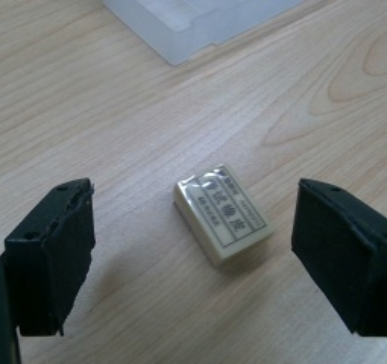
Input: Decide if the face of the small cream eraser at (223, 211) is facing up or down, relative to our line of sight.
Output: Up
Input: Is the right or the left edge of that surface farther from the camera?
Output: Right
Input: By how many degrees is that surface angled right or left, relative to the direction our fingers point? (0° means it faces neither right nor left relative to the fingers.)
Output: Right by 3°
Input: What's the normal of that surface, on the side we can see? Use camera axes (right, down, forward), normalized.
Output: (0.12, -0.45, -0.89)
